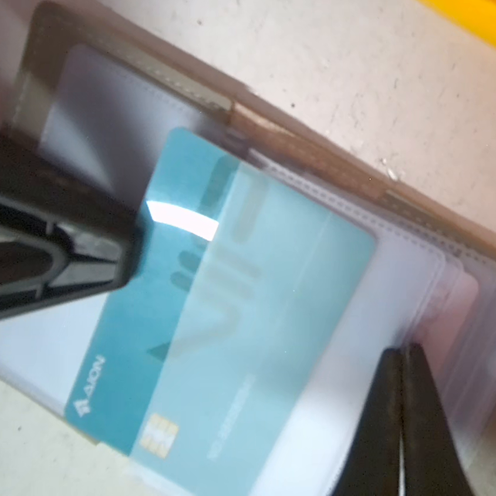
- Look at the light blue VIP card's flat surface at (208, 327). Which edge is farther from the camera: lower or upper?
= Lower
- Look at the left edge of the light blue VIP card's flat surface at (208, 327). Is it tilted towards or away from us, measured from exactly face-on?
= Away
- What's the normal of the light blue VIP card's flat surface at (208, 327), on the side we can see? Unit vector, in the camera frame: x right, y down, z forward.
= [-0.42, 0.35, -0.83]
